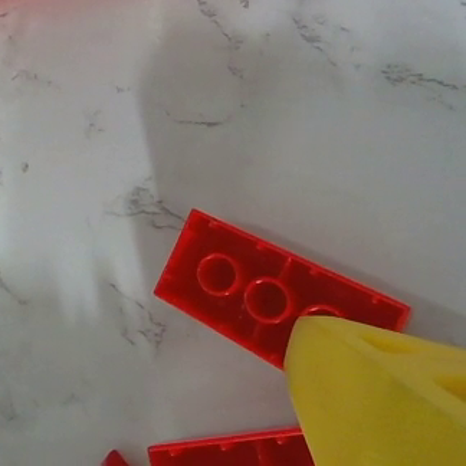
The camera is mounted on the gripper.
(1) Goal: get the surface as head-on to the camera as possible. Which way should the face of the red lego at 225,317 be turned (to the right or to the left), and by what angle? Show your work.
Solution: Normal (right, down, forward): (-0.24, -0.12, -0.96)
Result: turn it to the right by 14 degrees
